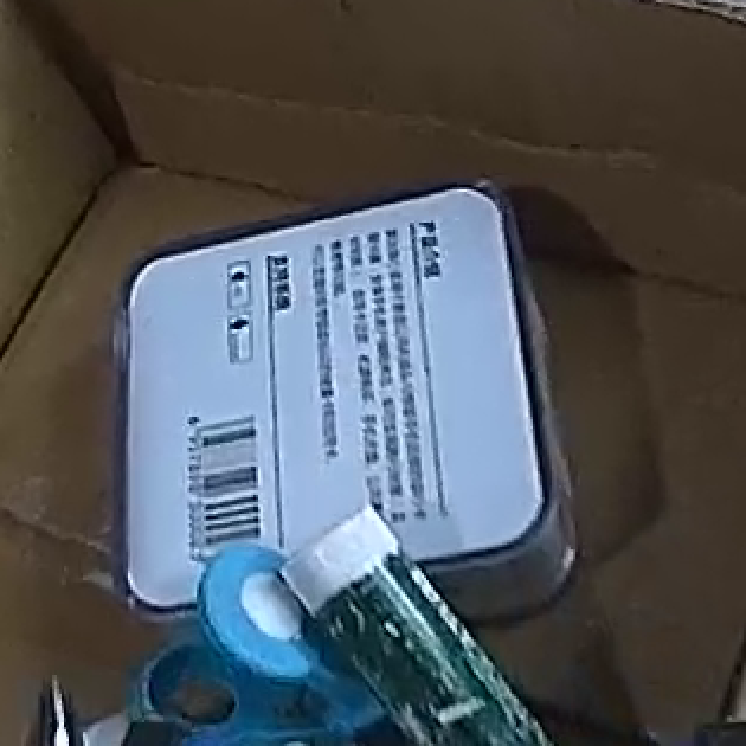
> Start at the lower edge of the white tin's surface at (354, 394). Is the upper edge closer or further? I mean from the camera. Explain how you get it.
Normal (right, down, forward): (-0.28, -0.48, -0.83)
Result: Further.
